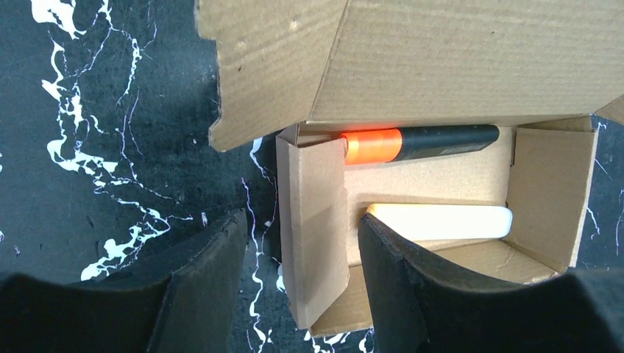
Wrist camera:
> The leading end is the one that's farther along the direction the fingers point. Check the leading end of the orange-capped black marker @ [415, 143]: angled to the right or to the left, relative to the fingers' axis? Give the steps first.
Ends: right [499, 136]; left [341, 150]
Axis, left to right (right, down, forward): (0.94, -0.11, 0.32)
Fingers: (-0.01, -0.76, 0.65)
Result: To the right
